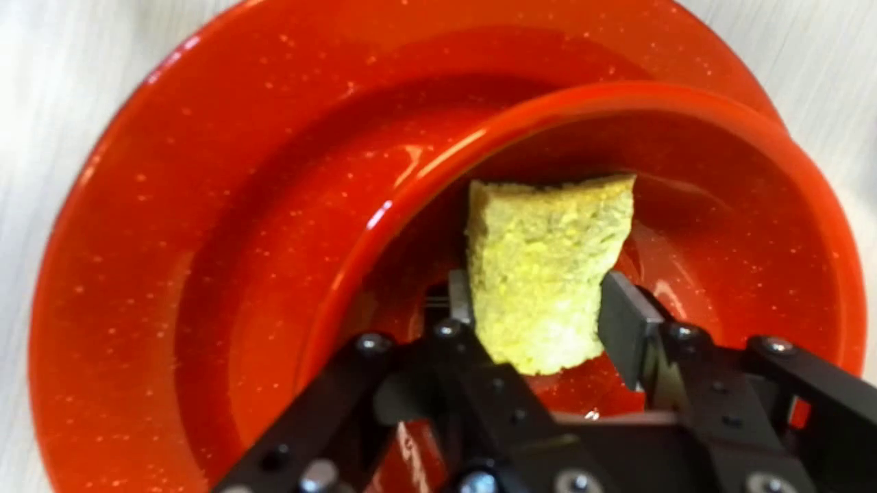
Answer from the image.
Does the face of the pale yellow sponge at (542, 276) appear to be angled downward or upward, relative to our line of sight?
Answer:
Down
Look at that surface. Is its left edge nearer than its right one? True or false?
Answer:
True
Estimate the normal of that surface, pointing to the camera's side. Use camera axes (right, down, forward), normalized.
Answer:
x=0.14, y=0.35, z=-0.93
